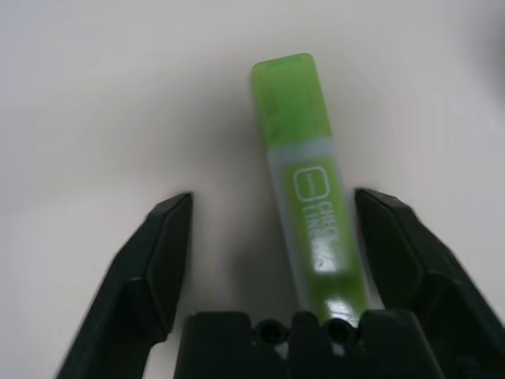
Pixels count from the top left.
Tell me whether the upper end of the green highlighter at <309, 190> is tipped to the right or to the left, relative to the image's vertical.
Left.
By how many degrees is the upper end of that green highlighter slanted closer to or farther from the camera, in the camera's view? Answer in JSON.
{"direction": "farther", "degrees": 8}
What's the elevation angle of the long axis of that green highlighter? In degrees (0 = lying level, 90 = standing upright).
2 degrees.
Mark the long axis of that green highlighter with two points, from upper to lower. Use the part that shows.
<282, 56> and <336, 327>
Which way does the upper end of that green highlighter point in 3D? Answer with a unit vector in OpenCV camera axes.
x=-0.17, y=-0.97, z=0.15
